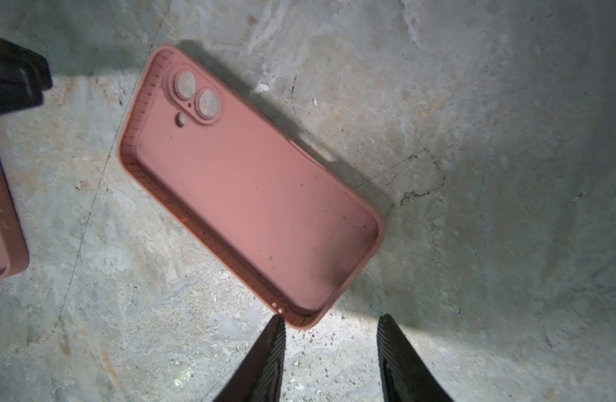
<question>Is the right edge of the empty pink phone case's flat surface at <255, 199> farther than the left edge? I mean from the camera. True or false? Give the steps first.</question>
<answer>Normal (right, down, forward): x=-0.30, y=0.11, z=-0.95
Result: False</answer>
